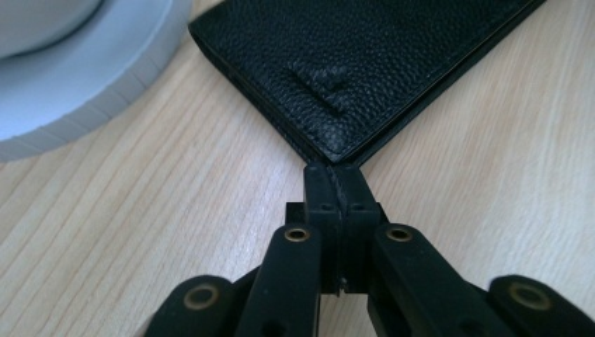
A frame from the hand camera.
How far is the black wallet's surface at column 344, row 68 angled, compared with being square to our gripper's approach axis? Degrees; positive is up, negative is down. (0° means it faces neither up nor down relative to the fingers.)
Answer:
36
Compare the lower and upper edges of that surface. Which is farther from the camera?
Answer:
upper
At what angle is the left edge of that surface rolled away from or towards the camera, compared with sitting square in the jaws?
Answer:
0 degrees
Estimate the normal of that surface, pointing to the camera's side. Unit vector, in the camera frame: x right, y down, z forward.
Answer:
[-0.01, -0.31, -0.95]
